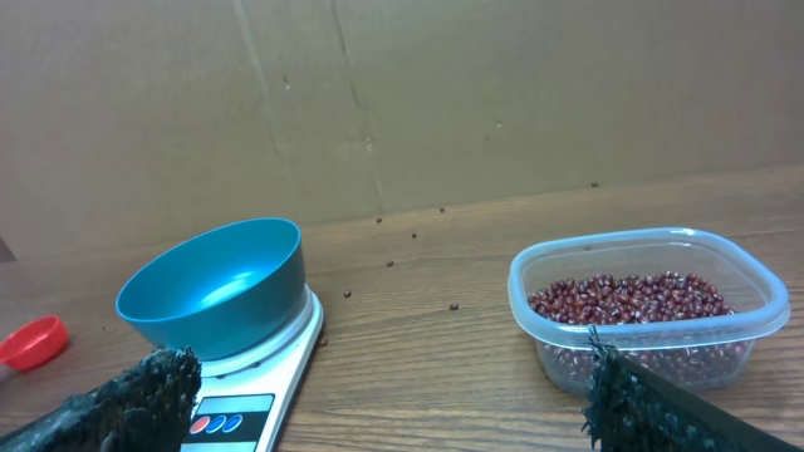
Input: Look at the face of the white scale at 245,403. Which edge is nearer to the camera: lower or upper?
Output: lower
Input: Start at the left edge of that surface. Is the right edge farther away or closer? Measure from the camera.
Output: closer
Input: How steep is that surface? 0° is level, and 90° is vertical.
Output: 6°
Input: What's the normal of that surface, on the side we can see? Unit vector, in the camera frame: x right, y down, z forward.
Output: (-0.19, -0.83, -0.52)
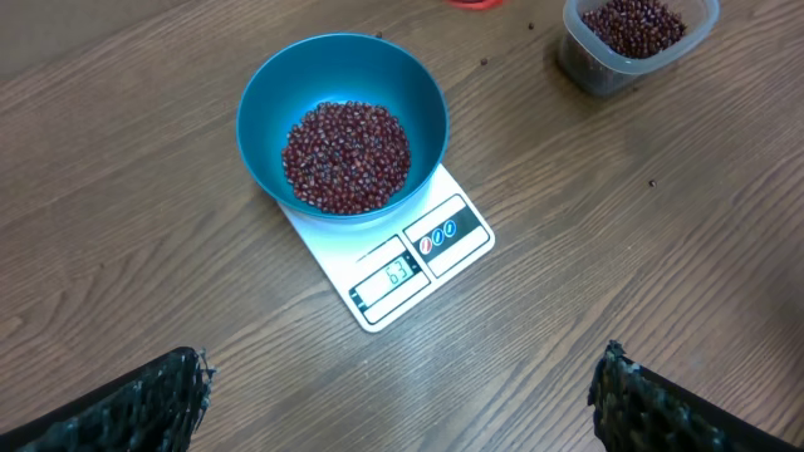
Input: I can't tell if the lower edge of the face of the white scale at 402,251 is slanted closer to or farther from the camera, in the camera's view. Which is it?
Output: closer
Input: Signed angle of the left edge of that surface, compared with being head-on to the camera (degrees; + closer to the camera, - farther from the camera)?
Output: 6
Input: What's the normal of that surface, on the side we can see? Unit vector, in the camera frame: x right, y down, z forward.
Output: (0.11, -0.23, -0.97)
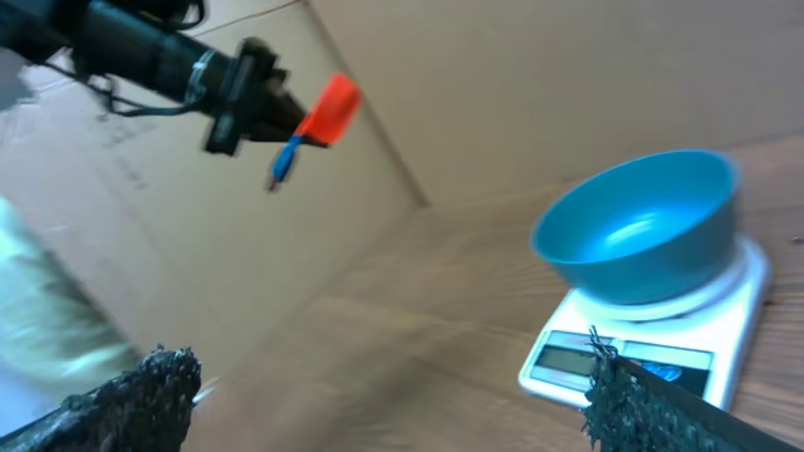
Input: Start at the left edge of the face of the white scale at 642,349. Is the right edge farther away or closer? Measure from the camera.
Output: closer
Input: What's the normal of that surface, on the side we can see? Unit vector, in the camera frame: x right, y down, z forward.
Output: (-0.60, -0.75, -0.30)
